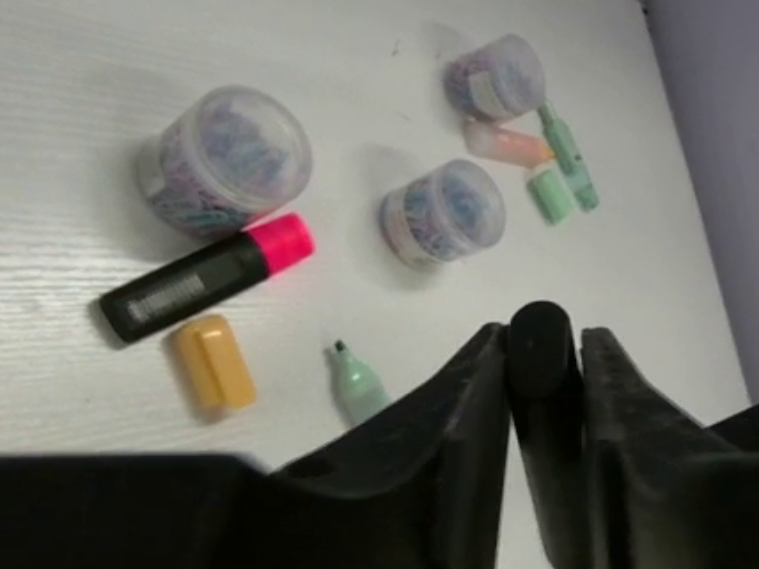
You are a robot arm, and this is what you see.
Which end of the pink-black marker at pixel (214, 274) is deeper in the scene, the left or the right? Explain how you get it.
Ends: right (307, 230); left (110, 324)
Axis, left to right (right, down, forward): (0.66, -0.42, 0.62)
Result: the right end
